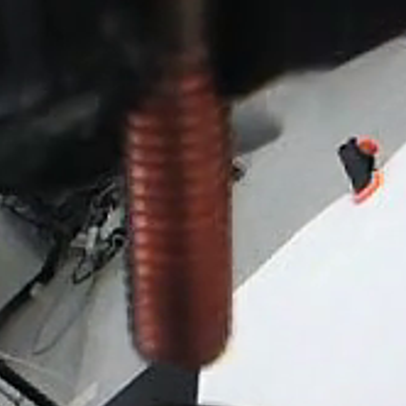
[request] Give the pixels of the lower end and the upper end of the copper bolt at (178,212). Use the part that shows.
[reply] (181,368) and (175,55)
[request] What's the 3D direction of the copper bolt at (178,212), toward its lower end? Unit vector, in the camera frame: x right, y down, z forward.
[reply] x=0.01, y=0.94, z=0.35
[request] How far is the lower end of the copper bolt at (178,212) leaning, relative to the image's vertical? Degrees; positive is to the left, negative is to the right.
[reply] -1
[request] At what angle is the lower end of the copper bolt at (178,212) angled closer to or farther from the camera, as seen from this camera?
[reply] 21° farther from the camera.
